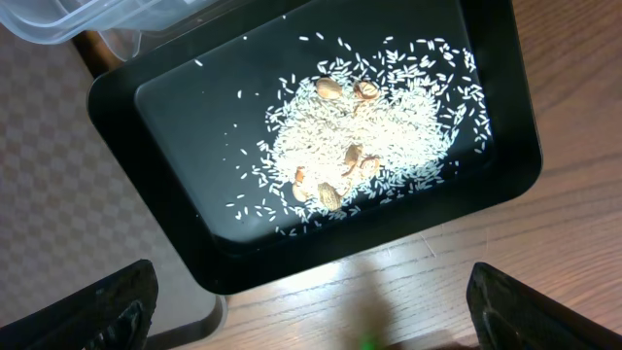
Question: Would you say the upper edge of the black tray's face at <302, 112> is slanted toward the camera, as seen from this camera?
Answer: yes

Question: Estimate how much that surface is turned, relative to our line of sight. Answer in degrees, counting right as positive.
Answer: -3

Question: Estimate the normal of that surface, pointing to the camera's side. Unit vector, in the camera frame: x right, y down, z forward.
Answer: x=-0.02, y=0.35, z=-0.94

